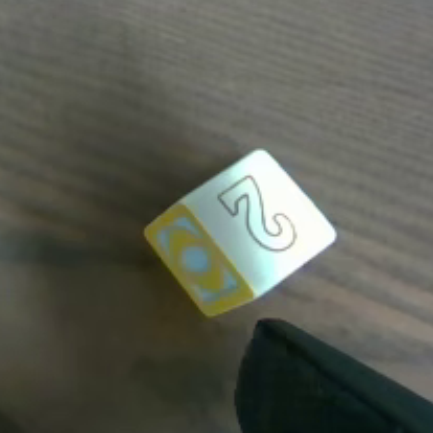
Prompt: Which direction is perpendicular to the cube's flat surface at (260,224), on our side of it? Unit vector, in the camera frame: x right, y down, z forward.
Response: x=0.39, y=-0.29, z=-0.87

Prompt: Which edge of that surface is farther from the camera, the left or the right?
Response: Right

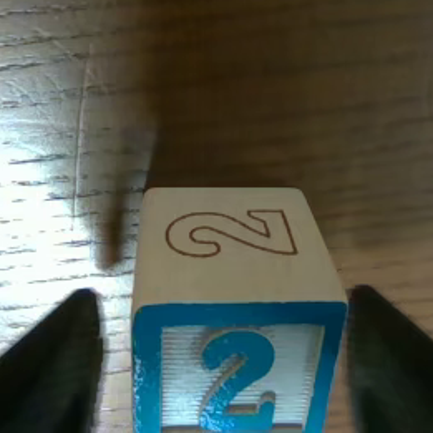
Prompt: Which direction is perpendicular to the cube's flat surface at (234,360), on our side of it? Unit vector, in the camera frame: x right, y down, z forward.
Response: x=0.07, y=0.57, z=-0.82

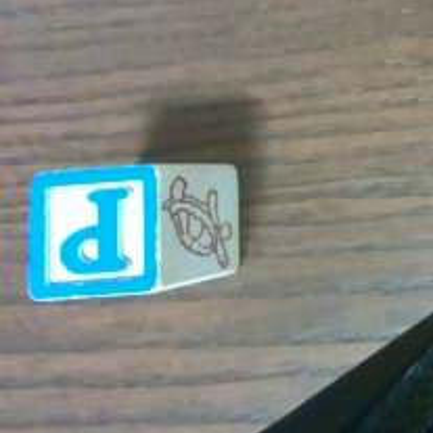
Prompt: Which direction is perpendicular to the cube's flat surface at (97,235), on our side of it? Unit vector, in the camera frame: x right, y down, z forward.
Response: x=-0.54, y=0.05, z=-0.84

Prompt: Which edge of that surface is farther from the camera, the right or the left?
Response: Left

